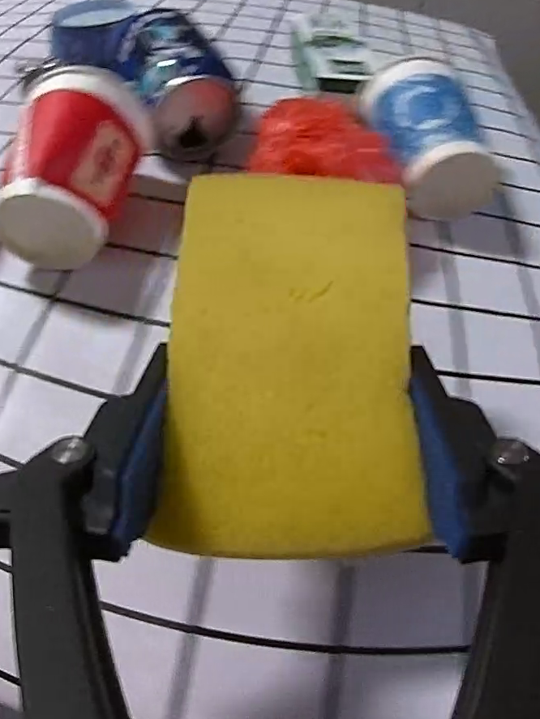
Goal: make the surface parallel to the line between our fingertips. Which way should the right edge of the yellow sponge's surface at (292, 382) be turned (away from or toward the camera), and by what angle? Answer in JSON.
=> {"turn": "toward", "degrees": 3}
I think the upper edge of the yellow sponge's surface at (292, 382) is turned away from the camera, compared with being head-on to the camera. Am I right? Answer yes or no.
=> yes
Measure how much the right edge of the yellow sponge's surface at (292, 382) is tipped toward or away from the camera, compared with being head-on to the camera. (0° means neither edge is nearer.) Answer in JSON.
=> {"direction": "away", "degrees": 5}
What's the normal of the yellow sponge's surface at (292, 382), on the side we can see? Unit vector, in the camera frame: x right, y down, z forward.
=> (0.04, -0.35, -0.93)
